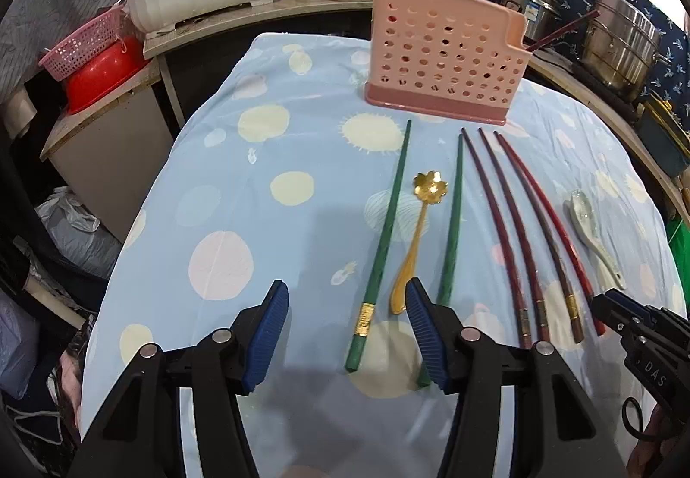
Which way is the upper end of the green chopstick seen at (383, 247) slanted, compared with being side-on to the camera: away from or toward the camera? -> away
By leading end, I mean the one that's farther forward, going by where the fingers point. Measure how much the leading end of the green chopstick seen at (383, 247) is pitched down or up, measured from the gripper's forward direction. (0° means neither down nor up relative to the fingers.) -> 37 degrees up
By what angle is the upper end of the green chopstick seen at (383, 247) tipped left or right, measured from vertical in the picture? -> 13 degrees right
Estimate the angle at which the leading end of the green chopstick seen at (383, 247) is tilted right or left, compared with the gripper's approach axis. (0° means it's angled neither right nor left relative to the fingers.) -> 20 degrees right
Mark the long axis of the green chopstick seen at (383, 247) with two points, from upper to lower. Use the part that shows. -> (409, 119) and (349, 372)
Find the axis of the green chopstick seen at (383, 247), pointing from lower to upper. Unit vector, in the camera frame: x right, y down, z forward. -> x=0.27, y=-0.81, z=0.52
